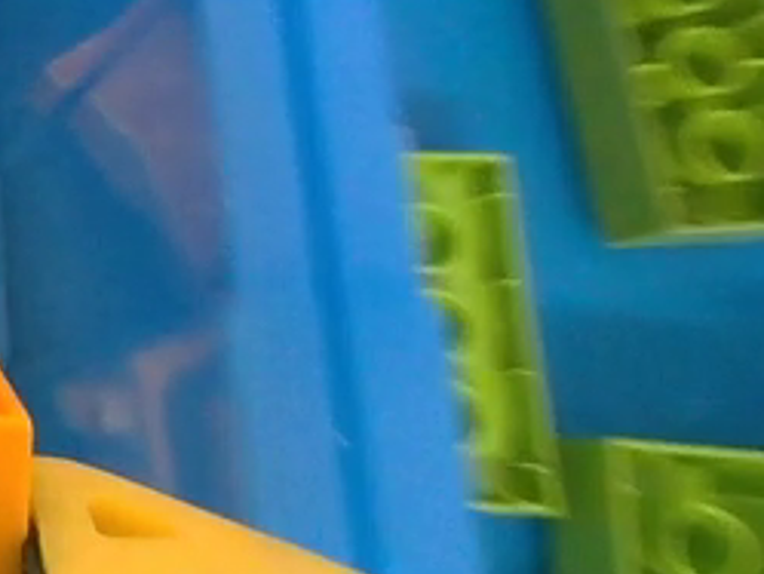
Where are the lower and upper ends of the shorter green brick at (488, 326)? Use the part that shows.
(530, 514) and (449, 151)
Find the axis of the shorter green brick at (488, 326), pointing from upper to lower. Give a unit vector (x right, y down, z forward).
[0.14, 0.98, -0.10]
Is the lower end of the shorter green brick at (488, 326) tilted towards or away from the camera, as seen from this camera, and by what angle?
towards by 4 deg
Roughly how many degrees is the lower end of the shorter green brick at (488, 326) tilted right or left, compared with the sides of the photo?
right by 12 deg
